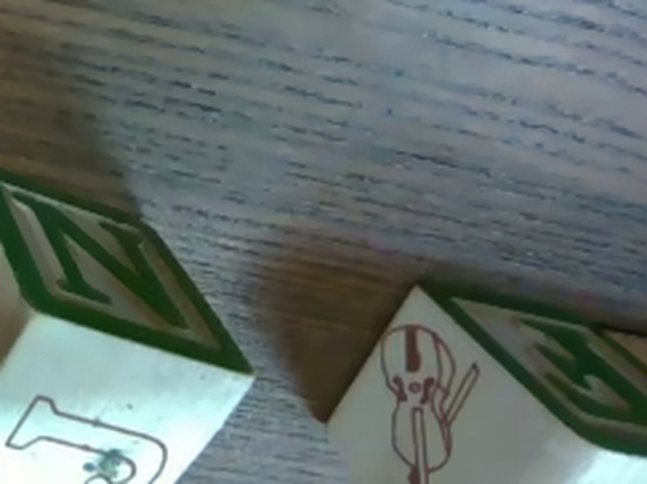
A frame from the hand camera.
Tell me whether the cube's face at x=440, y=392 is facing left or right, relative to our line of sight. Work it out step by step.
Normal (right, down, forward): (-0.76, -0.14, -0.64)
Result: Left
